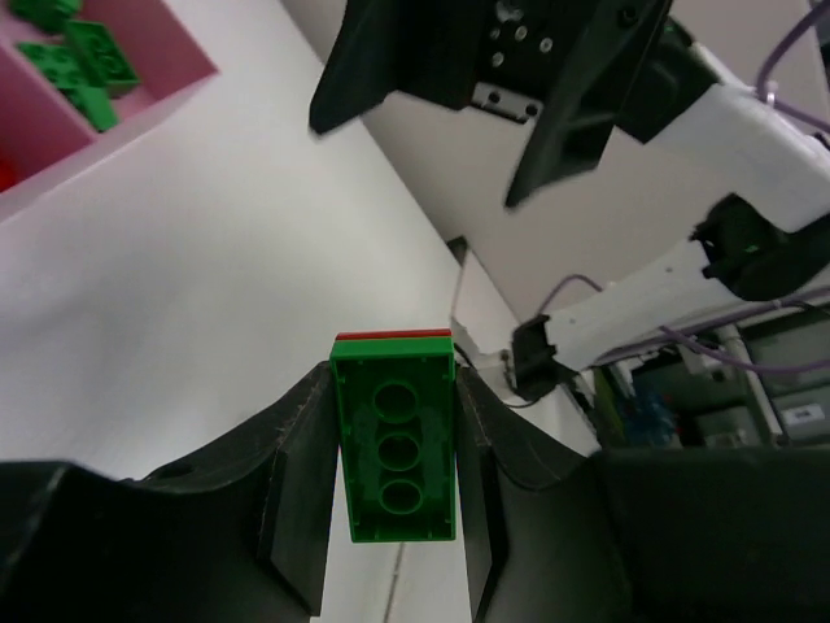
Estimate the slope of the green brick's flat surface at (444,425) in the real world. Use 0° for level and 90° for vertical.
72°
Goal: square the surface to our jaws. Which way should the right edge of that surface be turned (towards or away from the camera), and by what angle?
turn it 2° away from the camera
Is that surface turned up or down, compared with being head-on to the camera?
down
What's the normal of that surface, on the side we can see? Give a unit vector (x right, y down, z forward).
(-0.05, 0.31, -0.95)
